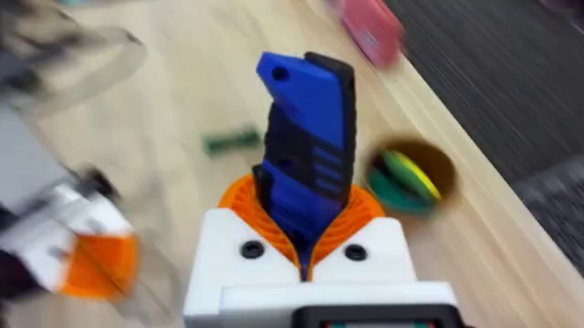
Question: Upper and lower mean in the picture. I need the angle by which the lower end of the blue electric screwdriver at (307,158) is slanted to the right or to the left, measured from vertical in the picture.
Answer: To the left by 4 degrees.

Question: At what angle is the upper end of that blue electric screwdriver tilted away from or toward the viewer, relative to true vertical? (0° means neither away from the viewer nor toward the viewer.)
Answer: Away from the viewer by 35 degrees.

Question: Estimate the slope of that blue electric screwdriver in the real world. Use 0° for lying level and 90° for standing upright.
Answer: 54 degrees.

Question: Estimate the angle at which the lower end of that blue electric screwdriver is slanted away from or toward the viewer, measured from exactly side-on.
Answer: Away from the viewer by 25 degrees.

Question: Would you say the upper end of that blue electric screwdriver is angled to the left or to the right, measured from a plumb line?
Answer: To the left.

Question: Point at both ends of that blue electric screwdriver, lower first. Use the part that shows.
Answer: (298,263) and (315,53)

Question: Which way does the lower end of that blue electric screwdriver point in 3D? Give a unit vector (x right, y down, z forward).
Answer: [-0.05, 0.91, 0.40]

